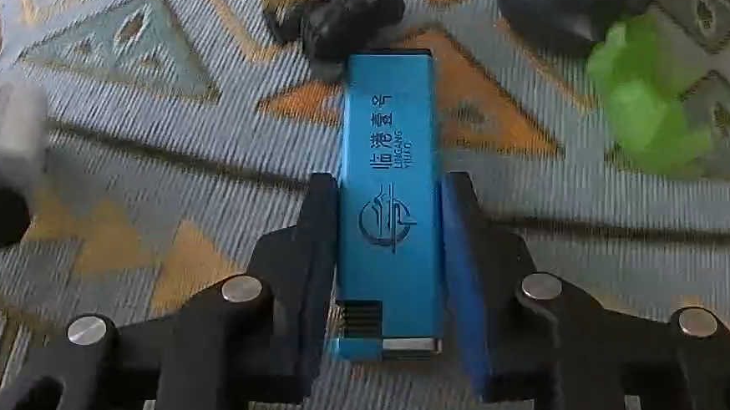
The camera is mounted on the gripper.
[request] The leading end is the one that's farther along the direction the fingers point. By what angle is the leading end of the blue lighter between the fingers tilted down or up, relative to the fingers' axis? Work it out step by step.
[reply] Ends: upper column 391, row 50; lower column 386, row 359
Axis, lower to upper (right, down, forward): [0.04, -0.93, 0.36]
Fingers: [0.03, -0.51, 0.86]
Result: up by 38°
